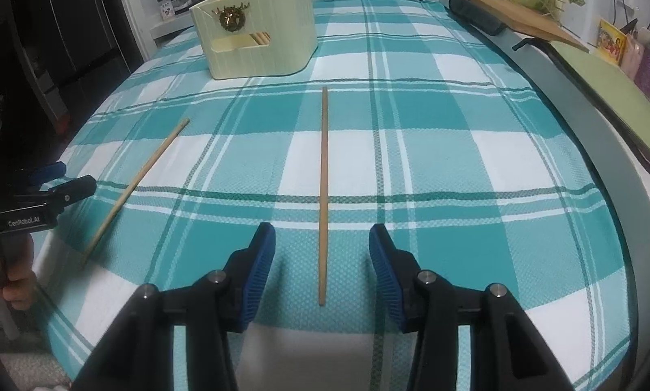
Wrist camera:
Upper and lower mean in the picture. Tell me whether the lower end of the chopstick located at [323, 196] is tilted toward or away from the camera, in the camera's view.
toward the camera
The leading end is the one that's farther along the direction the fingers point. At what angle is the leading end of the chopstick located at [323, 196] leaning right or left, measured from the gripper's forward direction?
1 deg right
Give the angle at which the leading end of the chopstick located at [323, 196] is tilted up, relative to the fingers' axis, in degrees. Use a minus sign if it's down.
33
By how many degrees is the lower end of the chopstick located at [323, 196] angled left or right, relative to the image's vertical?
1 deg left
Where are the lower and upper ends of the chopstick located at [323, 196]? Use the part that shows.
[321, 305] and [325, 86]
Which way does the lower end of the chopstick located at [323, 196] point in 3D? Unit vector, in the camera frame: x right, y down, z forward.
(-0.01, 0.82, -0.57)
